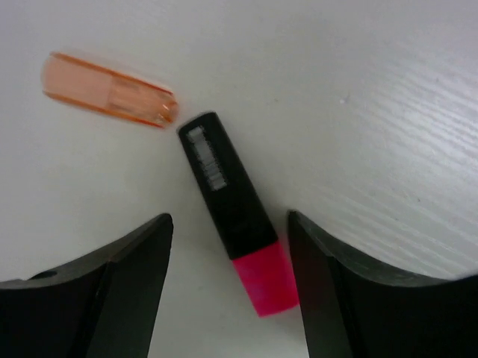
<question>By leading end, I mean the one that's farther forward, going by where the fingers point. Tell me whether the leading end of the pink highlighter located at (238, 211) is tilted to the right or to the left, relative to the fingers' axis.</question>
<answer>left</answer>
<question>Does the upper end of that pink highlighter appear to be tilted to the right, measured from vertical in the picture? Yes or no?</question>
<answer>no</answer>
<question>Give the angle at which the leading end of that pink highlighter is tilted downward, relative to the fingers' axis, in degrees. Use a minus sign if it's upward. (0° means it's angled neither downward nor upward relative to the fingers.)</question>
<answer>-34</answer>
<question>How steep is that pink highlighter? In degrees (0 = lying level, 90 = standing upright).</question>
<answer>3°</answer>
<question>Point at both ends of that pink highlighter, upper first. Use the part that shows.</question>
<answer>(196, 117) and (282, 311)</answer>
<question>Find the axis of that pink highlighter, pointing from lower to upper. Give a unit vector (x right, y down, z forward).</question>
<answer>(-0.41, -0.91, 0.10)</answer>
